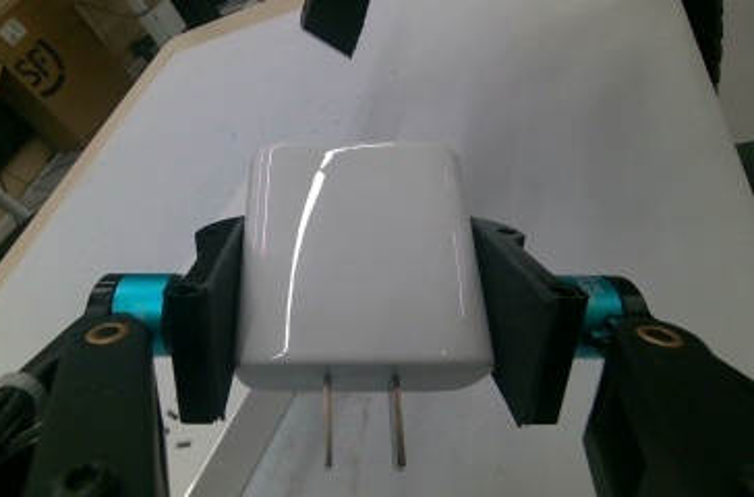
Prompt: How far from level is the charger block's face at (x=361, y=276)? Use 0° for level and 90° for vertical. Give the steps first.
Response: Normal (right, down, forward): [0.07, -0.46, -0.89]
Up: [-0.31, -0.59, -0.74]
Result: 25 degrees

